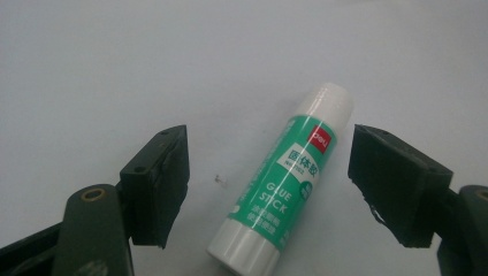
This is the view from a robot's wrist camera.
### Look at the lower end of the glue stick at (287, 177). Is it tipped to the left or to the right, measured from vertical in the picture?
left

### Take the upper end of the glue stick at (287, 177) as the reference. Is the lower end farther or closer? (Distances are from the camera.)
closer

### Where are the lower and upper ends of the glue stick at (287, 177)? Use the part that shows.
(233, 271) and (338, 86)

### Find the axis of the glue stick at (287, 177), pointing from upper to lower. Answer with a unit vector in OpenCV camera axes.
[-0.53, 0.76, -0.38]

